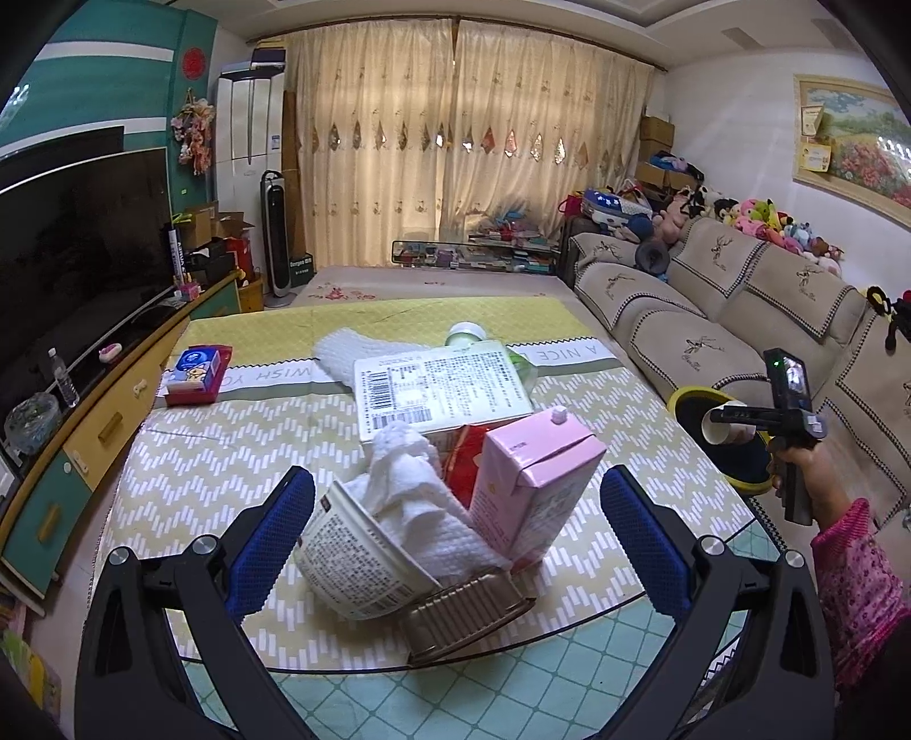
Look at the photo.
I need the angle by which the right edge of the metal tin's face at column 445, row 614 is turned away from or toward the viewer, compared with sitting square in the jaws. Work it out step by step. Normal (right, down, forward): (0.05, -0.71, -0.70)
Line between the fingertips: (1.00, 0.01, 0.02)
Result: away by 2°
